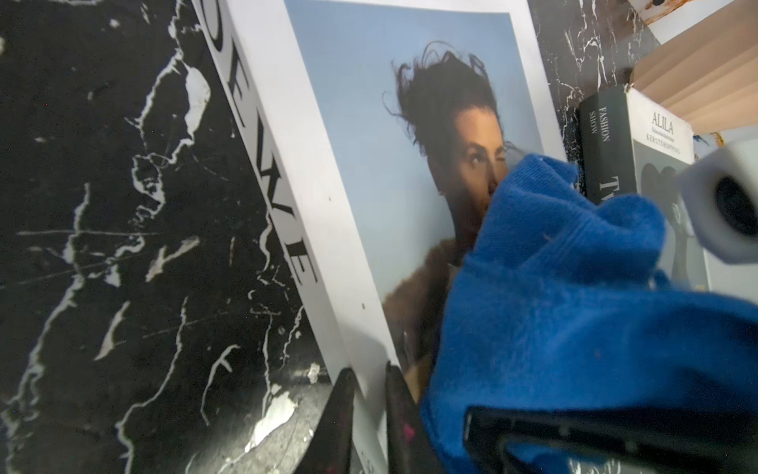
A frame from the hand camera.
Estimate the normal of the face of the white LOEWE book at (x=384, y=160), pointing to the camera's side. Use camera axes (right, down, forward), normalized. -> [0.53, -0.08, -0.84]
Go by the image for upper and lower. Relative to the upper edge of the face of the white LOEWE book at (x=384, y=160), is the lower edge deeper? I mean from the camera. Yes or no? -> No.
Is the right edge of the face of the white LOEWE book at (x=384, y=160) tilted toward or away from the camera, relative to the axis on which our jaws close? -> Away.
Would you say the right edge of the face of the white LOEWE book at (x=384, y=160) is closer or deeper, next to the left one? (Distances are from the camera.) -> Deeper.
